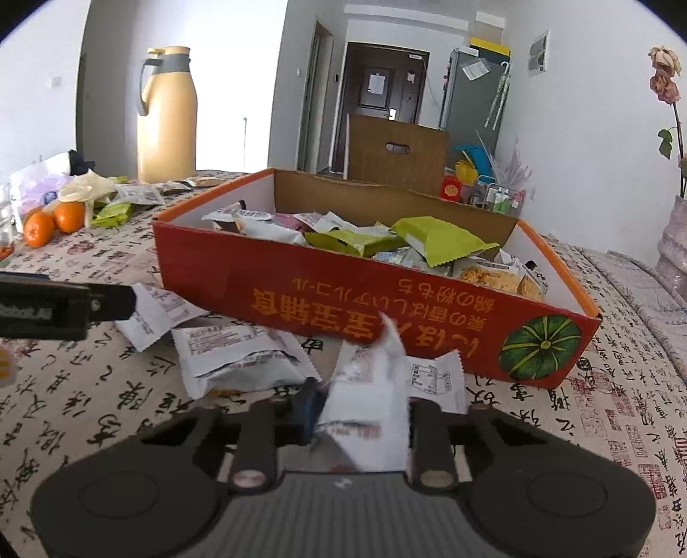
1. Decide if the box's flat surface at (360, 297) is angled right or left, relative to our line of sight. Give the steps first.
Normal (right, down, forward): [-0.22, 0.50, -0.84]
Result: left
